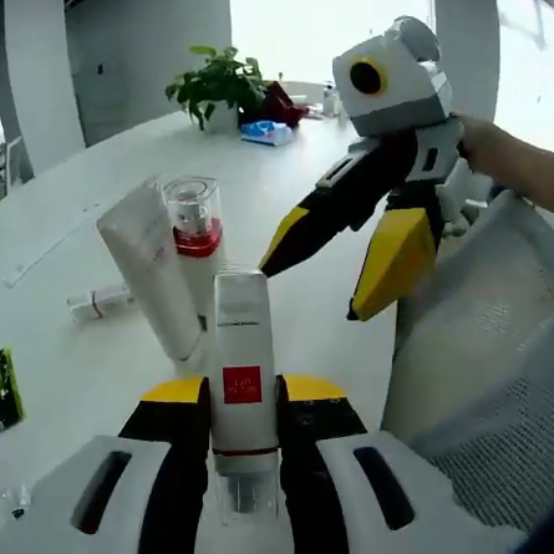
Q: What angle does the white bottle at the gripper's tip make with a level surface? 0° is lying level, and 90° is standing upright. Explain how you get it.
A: Ends: upper (241,271); lower (248,523)
Axis, lower to upper (right, down, forward): [-0.08, -0.94, 0.32]
Up: [0.06, -0.70, -0.71]
Result: 25°
